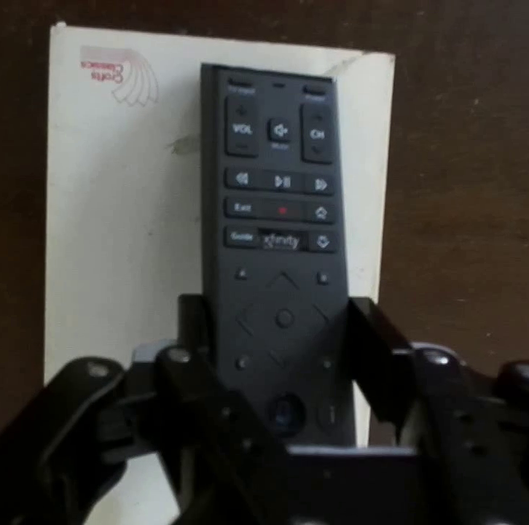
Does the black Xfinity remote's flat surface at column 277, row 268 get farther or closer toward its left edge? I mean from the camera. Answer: Closer
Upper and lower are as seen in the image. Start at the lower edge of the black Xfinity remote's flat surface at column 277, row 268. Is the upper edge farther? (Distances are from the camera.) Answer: Yes
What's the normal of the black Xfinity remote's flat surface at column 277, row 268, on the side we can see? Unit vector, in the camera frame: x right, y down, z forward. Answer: [0.36, -0.19, -0.92]
